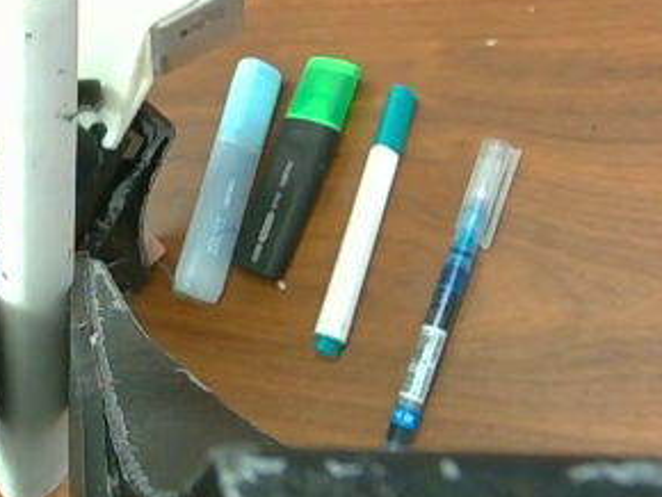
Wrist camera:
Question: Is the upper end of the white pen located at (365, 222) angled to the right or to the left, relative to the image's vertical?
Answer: Right.

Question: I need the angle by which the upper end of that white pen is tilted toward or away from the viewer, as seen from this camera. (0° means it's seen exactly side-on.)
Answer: Away by 17 degrees.

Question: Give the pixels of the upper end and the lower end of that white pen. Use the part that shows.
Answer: (406, 86) and (324, 356)

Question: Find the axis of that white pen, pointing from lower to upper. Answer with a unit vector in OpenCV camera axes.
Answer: (0.29, -0.93, 0.25)

